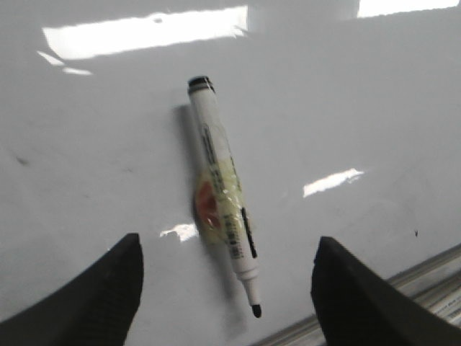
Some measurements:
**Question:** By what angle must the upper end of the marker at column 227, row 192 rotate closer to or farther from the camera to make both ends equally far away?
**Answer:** Turn it 6° closer to the camera

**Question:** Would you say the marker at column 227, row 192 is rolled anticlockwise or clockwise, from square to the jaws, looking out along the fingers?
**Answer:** Anticlockwise

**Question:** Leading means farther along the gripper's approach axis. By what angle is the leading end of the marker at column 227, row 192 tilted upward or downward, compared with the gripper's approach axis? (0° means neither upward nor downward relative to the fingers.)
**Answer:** 58° up

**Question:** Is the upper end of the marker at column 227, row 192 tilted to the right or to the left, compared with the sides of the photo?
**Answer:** Left

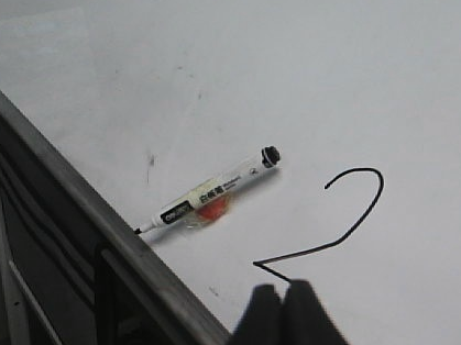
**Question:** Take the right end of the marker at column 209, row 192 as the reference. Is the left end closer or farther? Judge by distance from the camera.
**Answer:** Farther

